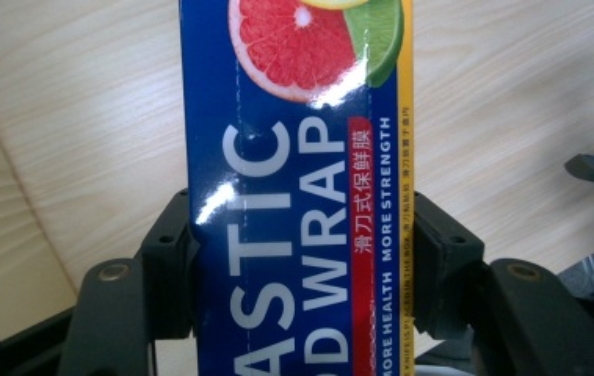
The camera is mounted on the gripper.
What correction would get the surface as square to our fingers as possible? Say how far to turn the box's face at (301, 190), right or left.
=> Turn it 2 degrees left.
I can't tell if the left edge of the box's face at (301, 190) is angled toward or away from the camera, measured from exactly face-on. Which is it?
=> Toward.
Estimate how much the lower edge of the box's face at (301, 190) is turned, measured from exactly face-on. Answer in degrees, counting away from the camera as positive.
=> 3
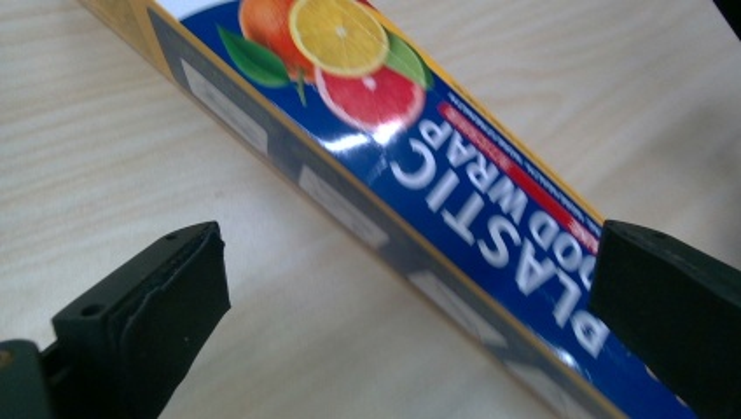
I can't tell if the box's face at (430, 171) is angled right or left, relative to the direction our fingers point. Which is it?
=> Right.
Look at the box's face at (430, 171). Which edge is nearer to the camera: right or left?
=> Left.
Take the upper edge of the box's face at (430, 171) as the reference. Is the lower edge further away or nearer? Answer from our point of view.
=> Nearer.
